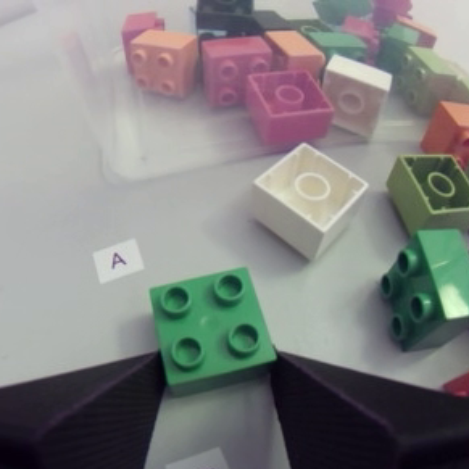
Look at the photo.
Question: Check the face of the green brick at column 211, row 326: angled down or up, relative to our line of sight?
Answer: Up

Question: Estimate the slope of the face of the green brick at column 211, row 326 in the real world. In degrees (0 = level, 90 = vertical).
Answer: 3°

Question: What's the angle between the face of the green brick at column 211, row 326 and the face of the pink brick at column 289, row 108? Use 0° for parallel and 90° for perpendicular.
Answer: 88°

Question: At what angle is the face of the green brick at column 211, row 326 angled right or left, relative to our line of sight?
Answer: 0°

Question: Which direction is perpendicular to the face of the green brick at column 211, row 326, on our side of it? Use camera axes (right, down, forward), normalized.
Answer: x=0.05, y=-0.53, z=-0.85

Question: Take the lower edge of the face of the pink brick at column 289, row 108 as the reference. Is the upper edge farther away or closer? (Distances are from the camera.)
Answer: Closer

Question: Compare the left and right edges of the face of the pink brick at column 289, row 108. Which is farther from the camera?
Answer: Right

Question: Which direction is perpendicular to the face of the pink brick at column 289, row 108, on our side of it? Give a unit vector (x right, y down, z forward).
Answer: x=0.24, y=0.84, z=-0.48

